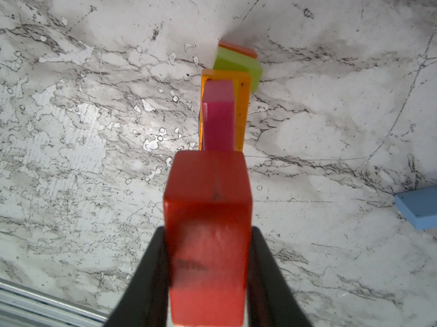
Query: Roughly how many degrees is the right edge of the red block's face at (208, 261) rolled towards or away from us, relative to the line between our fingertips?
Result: 3° towards
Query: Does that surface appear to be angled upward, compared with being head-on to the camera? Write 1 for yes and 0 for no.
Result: 0
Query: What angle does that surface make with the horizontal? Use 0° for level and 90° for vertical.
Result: 6°
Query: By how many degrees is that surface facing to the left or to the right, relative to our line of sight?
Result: 4° left
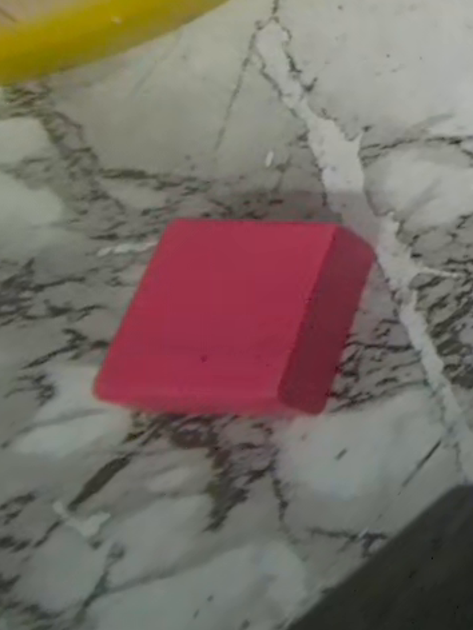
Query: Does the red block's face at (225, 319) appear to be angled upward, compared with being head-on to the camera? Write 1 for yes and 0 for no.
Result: 1
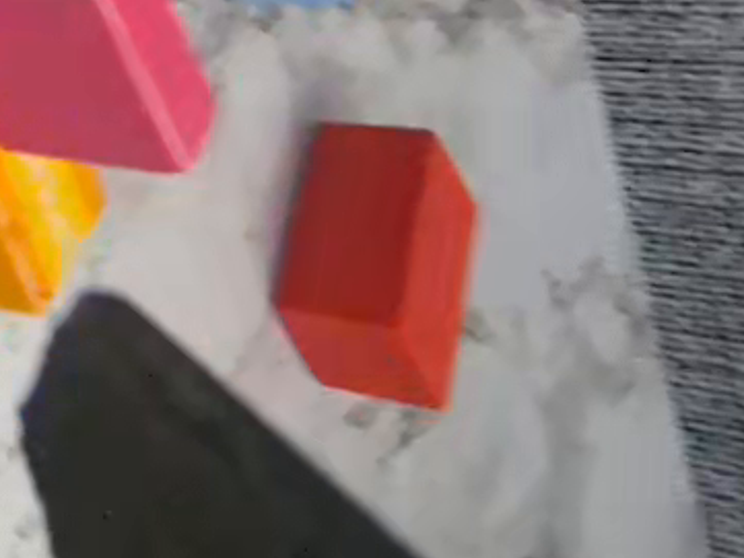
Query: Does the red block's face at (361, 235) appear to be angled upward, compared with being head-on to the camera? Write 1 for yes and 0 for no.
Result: 1
